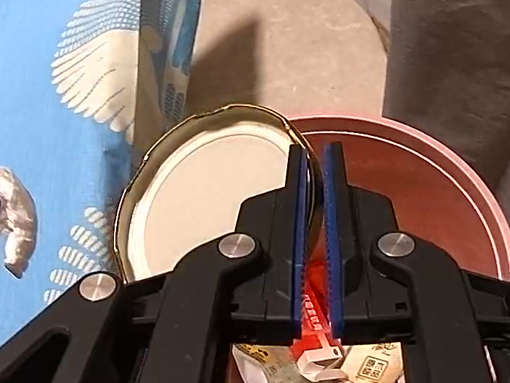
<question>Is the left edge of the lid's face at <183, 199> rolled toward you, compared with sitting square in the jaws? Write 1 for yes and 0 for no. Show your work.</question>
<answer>Normal (right, down, forward): [-0.39, -0.40, -0.83]
Line between the fingertips: [0.99, 0.02, -0.12]
Result: 0</answer>
